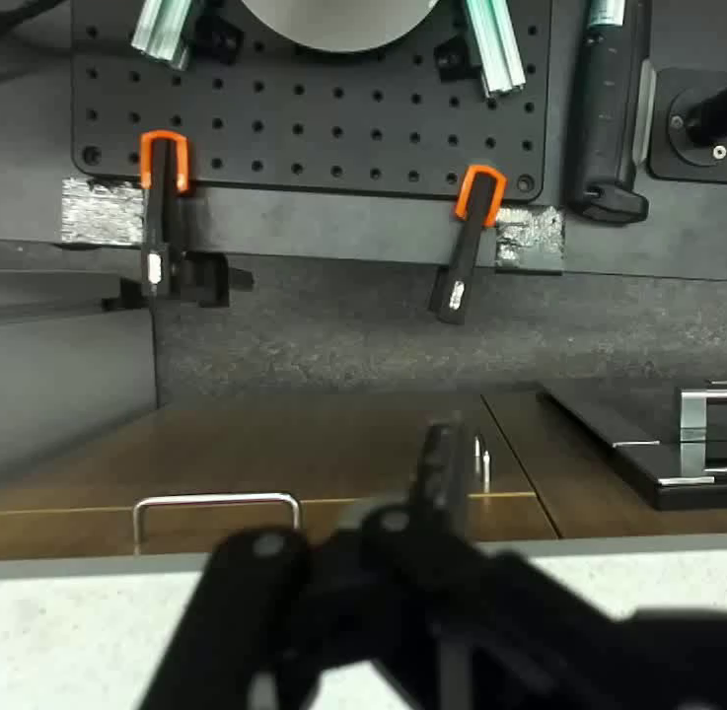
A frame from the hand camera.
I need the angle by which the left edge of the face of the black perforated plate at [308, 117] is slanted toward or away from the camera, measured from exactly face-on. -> Away by 9°.
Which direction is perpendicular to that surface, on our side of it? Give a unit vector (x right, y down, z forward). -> (-0.09, 0.08, -0.99)
